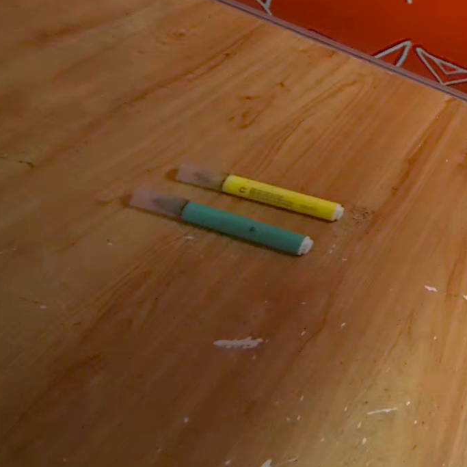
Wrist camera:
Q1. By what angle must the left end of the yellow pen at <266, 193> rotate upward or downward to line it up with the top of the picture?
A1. Turn it down by 15 degrees

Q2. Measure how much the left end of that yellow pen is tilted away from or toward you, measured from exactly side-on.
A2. Away by 19 degrees

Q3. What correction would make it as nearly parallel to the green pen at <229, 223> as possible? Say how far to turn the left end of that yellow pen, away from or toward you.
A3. Turn it away from me by 3 degrees

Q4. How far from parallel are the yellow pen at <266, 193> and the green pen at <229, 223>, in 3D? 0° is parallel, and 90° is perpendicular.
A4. 5 degrees

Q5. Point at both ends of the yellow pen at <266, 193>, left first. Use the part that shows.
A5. <177, 170> and <342, 214>

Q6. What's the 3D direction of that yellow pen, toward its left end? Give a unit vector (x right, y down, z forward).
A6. [-0.88, -0.34, 0.33]

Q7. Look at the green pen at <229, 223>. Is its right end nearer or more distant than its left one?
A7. Nearer

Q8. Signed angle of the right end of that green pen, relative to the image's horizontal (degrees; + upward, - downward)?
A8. -18

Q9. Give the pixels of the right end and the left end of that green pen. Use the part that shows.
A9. <309, 249> and <133, 193>

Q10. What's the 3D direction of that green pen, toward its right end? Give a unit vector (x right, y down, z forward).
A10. [0.83, 0.40, -0.38]

